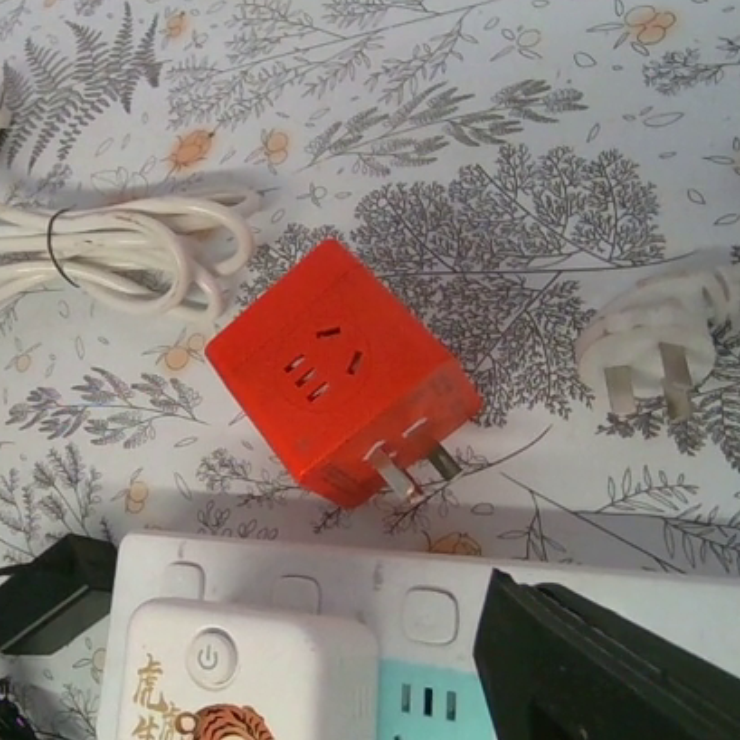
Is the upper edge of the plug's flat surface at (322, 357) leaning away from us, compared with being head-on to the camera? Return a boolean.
true
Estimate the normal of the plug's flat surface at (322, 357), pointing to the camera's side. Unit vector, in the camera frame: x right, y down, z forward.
(-0.26, -0.30, -0.92)
